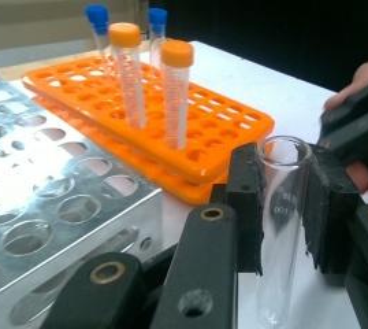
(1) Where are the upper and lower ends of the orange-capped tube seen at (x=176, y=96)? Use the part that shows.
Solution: (x=176, y=41) and (x=175, y=148)
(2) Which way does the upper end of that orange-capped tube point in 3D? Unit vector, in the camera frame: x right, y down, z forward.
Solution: (0.02, -0.72, -0.70)
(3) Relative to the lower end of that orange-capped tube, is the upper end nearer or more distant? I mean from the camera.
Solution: Nearer
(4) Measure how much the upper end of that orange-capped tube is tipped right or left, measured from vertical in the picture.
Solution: 1 degree right
